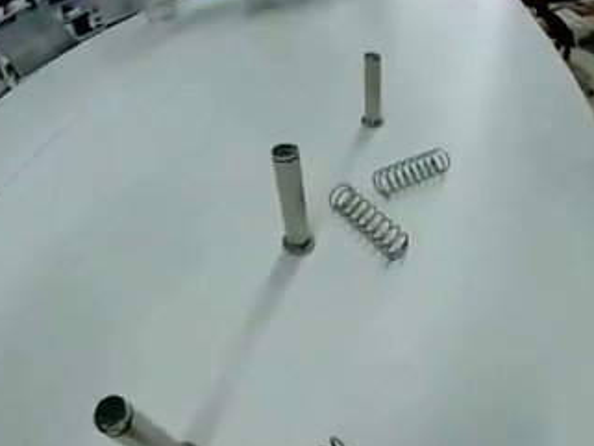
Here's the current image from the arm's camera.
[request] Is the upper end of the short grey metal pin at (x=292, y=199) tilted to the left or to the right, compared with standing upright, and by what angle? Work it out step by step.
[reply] Ends: upper (x=284, y=144); lower (x=301, y=254)
Axis, lower to upper (right, down, forward): x=-0.11, y=-0.72, z=-0.68
Up: x=-0.11, y=-0.73, z=-0.67
Result: 0 deg
